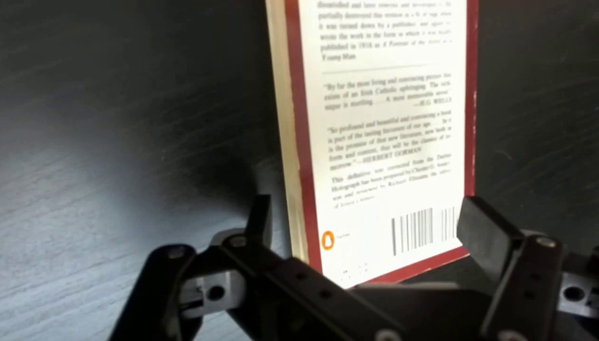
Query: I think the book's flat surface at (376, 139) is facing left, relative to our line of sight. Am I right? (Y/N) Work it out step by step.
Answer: Normal (right, down, forward): [0.35, 0.18, -0.92]
Result: N
